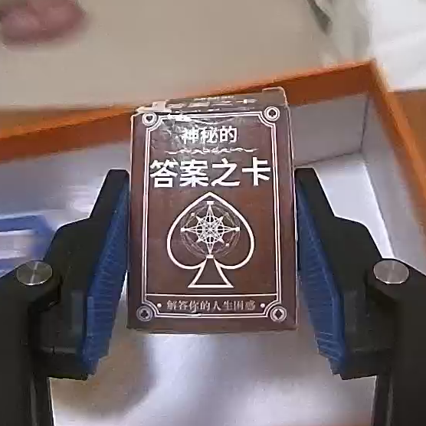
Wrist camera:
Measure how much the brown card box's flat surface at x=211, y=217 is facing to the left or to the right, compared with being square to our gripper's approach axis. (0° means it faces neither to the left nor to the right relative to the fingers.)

7° left

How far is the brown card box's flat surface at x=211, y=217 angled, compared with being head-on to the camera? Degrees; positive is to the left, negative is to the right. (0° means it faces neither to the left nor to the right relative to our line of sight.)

5

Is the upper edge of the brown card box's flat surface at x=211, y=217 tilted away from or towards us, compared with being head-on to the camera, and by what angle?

3° away

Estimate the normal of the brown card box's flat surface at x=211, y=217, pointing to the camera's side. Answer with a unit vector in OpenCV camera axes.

(-0.09, -0.06, -0.99)

